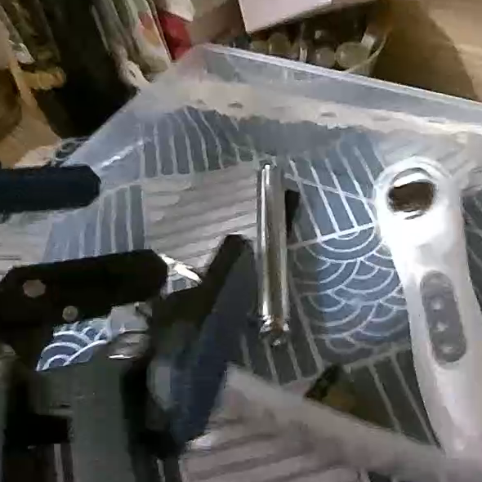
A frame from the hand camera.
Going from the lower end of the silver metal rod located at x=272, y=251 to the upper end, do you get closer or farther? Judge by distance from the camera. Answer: farther
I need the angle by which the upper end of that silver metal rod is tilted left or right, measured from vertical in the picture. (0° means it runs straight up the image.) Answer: left by 2 degrees
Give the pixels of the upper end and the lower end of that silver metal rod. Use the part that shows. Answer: x=271, y=158 and x=276, y=344
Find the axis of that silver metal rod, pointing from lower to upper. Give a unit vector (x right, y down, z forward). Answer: (0.03, -0.79, 0.61)
